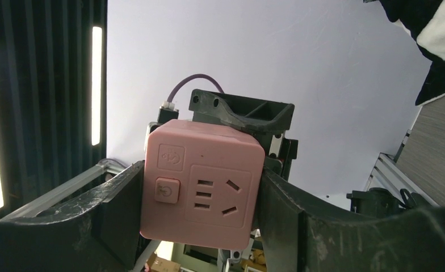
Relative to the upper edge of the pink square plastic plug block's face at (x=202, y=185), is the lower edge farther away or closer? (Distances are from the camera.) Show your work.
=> Normal (right, down, forward): [0.02, 0.12, -0.99]
Result: farther away
